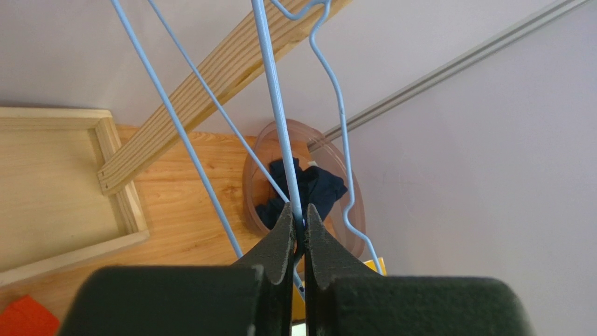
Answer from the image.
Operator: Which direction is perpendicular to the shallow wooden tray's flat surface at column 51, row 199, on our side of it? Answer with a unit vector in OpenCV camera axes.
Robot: x=0.71, y=-0.37, z=-0.60
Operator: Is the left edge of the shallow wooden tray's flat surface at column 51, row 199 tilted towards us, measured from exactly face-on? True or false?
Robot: True.
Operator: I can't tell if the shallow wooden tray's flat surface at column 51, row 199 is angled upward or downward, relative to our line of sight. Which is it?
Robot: Up.
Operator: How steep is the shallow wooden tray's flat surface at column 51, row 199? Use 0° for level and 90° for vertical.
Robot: 1°.
